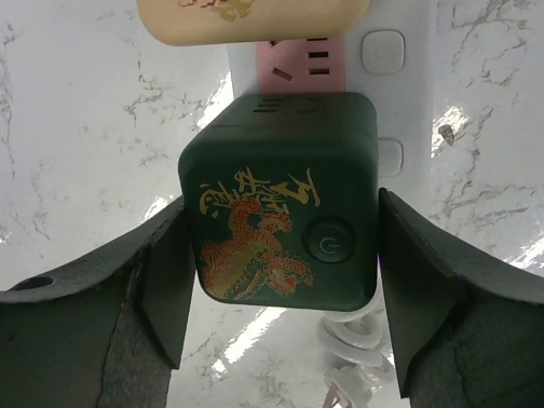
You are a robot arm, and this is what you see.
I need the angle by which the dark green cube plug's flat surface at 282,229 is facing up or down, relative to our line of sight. 31 degrees down
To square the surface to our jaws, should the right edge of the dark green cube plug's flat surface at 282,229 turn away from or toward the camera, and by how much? turn it 8 degrees away from the camera
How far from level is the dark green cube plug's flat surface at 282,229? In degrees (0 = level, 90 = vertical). 3 degrees
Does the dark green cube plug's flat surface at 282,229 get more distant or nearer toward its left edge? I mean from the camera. more distant
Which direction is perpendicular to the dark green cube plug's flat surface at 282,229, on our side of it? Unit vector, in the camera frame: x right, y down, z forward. [-0.18, 0.46, -0.87]
